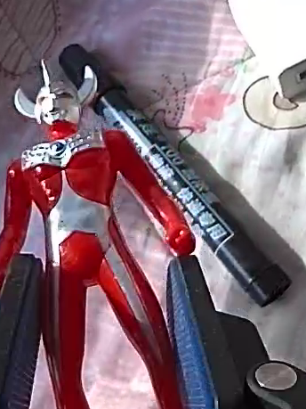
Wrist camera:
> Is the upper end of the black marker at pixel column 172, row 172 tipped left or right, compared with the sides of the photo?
Left
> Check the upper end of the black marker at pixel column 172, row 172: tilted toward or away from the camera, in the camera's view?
Away
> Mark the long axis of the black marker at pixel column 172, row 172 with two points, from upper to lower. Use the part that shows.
column 69, row 43 and column 273, row 300
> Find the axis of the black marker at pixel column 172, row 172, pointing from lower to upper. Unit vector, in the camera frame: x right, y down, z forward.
(-0.53, -0.72, 0.44)
